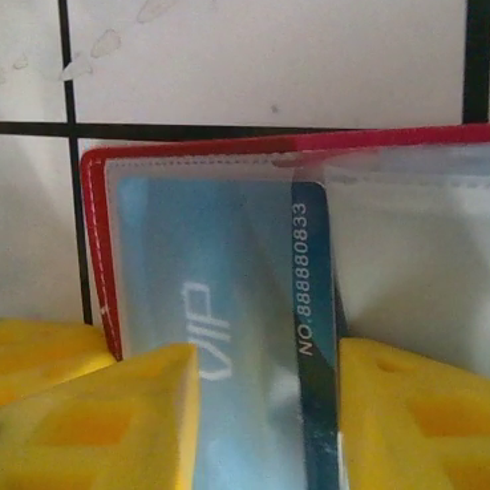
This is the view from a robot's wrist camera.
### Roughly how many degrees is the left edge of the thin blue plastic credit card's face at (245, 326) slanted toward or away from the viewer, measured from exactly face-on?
39° away from the viewer

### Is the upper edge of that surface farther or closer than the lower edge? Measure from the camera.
closer

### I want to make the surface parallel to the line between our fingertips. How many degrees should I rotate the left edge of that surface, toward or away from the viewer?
turn it 35° toward the viewer

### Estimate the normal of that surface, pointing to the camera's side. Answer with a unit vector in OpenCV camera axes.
x=-0.59, y=0.25, z=-0.77

